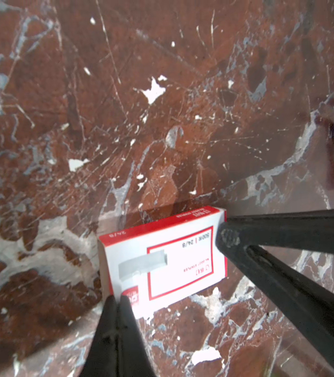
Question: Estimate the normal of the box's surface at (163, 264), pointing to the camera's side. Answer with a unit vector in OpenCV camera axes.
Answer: (0.60, 0.16, -0.79)

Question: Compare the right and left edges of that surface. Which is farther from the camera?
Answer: the right edge

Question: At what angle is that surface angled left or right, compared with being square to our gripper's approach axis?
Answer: 24 degrees right

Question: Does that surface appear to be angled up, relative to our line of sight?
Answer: nope

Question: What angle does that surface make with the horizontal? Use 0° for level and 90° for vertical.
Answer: 2 degrees

